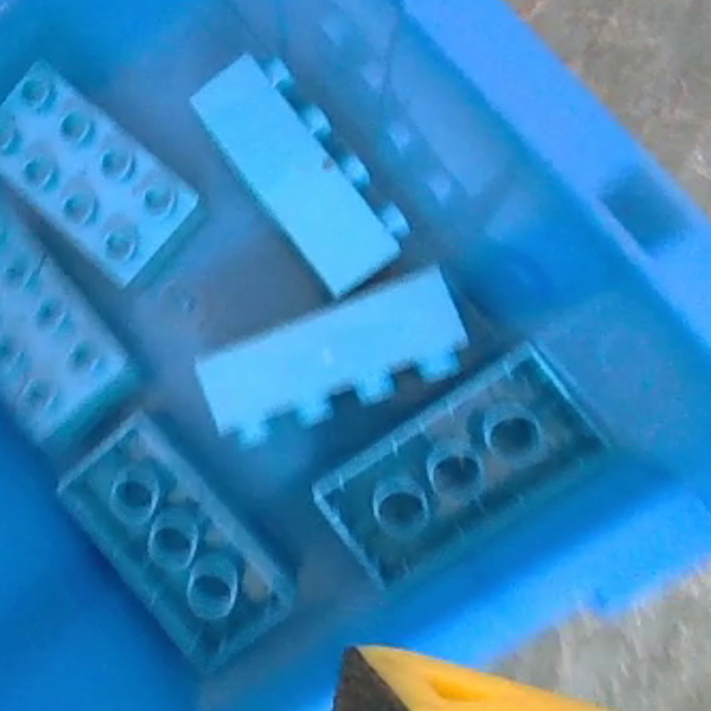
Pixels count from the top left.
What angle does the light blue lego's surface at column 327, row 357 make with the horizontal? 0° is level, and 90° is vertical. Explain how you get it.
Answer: Normal (right, down, forward): [0.03, 0.03, -1.00]
Up: [0.05, -0.01, -1.00]
Result: 2 deg
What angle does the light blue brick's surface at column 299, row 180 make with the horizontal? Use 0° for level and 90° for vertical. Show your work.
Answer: Normal (right, down, forward): [0.04, -0.01, -1.00]
Up: [0.05, -0.01, -1.00]
Result: 0 deg
